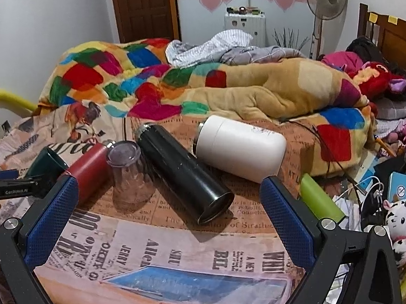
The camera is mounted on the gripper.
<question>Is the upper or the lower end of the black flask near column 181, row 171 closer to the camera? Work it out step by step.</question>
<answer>Ends: upper column 141, row 126; lower column 222, row 214
Axis, lower to upper (right, down, forward): x=-0.62, y=-0.56, z=0.55
Result: The lower end.</answer>
